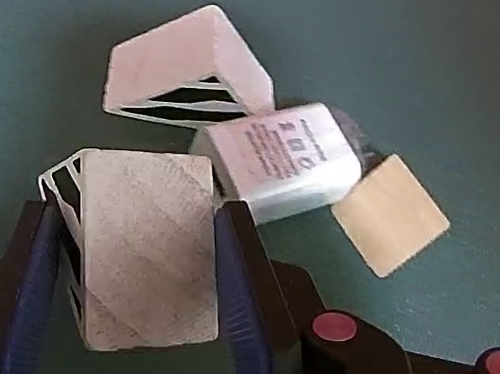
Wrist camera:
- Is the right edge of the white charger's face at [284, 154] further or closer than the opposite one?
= Further.
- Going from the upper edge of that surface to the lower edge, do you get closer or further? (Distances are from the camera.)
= Closer.
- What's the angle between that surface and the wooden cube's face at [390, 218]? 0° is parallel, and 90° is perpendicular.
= 42°.
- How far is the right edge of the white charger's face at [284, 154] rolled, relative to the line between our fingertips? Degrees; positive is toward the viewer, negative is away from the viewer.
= -10
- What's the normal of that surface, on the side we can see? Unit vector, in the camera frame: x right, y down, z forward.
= (0.32, -0.49, -0.81)
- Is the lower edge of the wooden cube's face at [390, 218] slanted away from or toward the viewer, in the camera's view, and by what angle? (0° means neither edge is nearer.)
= 2° toward.
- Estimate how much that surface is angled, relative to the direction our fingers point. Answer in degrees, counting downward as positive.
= -34
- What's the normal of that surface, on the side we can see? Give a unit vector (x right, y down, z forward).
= (-0.26, -0.10, -0.96)
